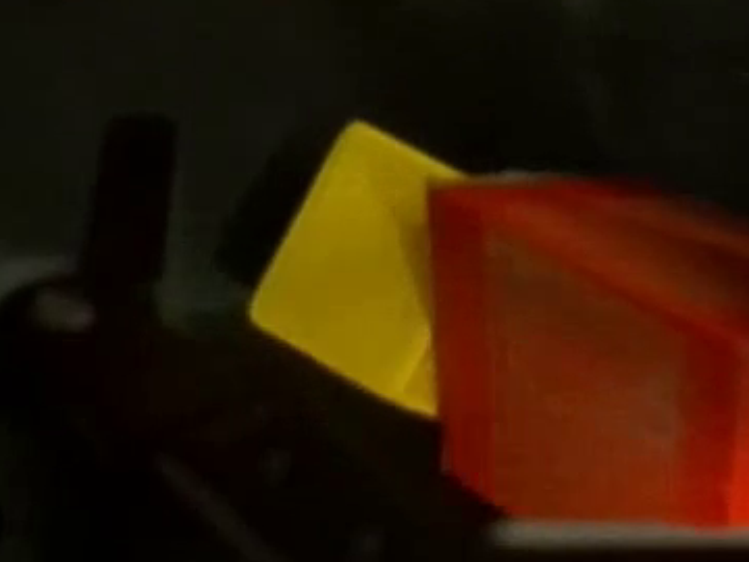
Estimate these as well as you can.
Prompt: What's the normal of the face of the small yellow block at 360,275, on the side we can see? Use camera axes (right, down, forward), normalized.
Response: [-0.18, 0.18, -0.97]

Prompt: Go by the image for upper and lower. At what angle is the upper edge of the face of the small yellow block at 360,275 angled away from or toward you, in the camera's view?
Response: 10 degrees toward.

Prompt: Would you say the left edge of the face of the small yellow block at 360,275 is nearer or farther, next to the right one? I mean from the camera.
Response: Farther.

